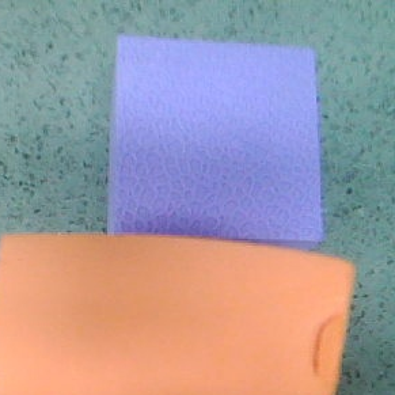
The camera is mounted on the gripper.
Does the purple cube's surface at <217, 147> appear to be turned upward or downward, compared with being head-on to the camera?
upward
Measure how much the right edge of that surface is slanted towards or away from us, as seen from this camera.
11 degrees away from us
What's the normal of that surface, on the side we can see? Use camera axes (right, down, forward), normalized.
[0.15, -0.34, -0.93]
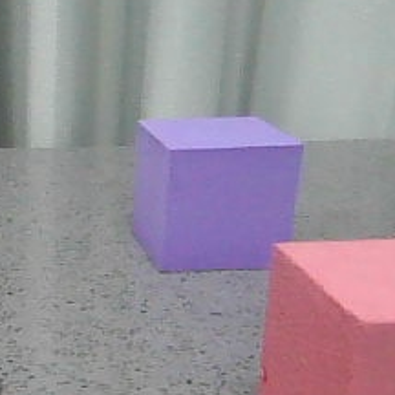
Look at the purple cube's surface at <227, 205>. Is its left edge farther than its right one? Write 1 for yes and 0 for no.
0
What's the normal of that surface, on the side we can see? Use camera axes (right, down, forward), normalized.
[0.28, 0.29, -0.92]
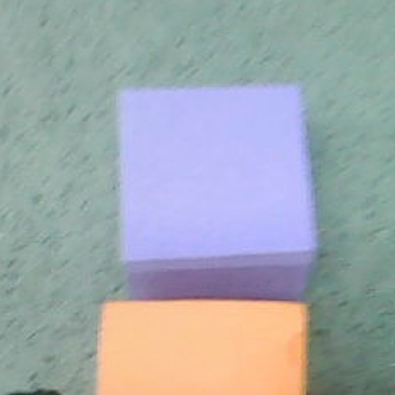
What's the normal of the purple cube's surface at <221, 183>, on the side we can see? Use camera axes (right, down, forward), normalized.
[-0.02, -0.42, -0.91]
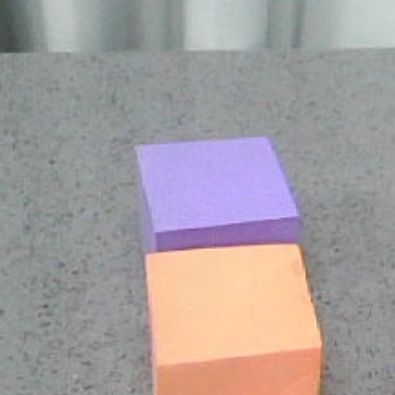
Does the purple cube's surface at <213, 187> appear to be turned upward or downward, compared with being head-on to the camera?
upward
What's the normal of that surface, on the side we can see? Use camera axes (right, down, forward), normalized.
[-0.01, -0.77, -0.63]
